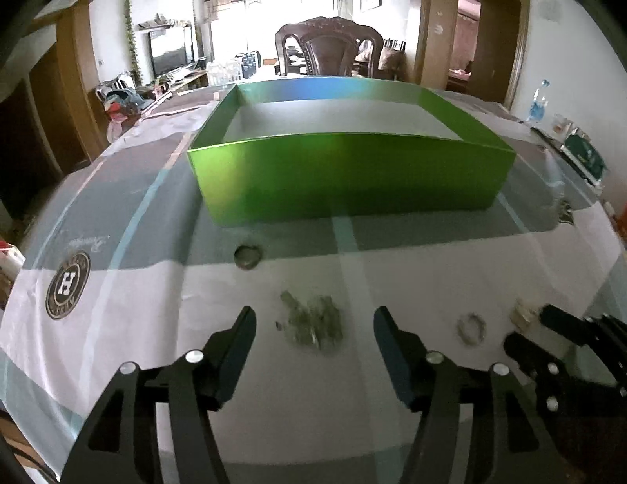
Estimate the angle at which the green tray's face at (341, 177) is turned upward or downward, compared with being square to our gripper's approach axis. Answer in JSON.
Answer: {"direction": "down", "degrees": 36}
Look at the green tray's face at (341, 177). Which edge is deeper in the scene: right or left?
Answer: right
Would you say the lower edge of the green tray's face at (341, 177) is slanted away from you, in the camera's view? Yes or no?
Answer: yes
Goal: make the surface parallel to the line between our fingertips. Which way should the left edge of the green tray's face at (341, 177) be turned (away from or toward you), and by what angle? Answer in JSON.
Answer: {"turn": "away", "degrees": 7}
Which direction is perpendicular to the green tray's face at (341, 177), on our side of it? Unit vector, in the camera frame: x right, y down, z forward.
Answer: (0.12, 0.76, -0.64)
